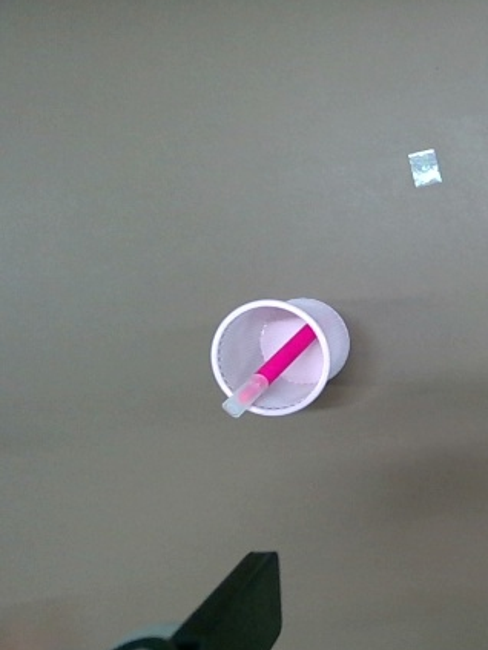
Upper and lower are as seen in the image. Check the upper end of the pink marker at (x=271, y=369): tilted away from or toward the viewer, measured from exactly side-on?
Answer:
Away
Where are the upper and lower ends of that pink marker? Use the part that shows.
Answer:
(x=312, y=328) and (x=228, y=413)
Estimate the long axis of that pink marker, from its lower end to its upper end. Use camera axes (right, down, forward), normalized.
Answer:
(0.62, -0.59, 0.52)
